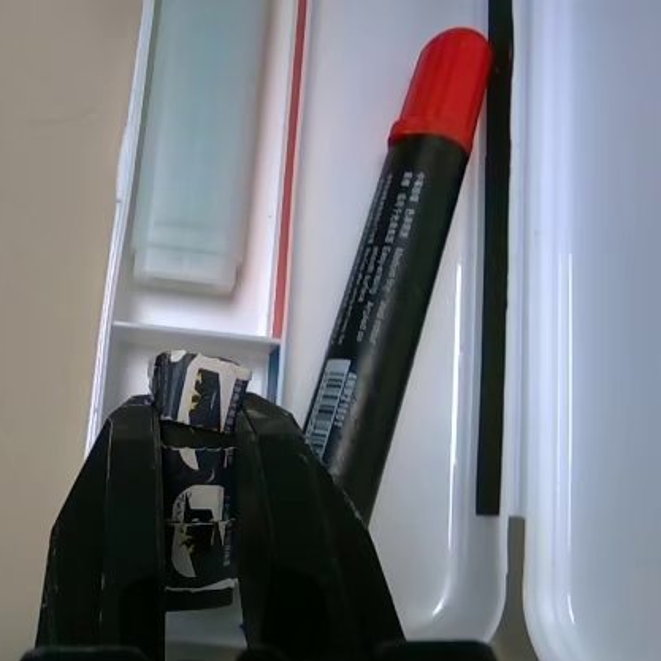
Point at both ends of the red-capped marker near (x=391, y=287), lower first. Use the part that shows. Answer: (x=329, y=508) and (x=462, y=28)
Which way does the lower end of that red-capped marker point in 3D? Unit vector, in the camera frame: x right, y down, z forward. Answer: x=-0.25, y=0.92, z=-0.31
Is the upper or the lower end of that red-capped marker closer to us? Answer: lower
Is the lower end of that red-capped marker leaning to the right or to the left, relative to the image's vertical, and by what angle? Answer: 15 degrees left
